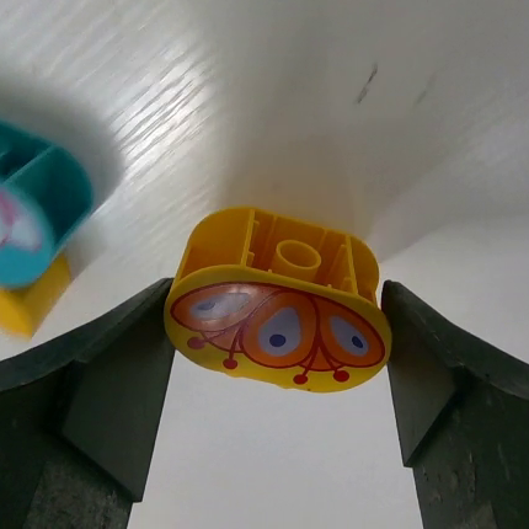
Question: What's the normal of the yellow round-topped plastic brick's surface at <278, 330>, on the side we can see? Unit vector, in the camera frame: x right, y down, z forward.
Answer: (-0.07, 0.53, -0.84)

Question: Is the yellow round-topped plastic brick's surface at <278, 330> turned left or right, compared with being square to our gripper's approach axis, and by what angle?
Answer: 0 degrees

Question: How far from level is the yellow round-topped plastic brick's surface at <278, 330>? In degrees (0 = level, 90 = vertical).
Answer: 4 degrees

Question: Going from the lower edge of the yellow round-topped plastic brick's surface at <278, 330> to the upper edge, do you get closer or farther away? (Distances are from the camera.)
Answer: closer

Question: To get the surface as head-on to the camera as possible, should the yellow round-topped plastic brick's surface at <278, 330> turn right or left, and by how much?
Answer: turn it 3 degrees right

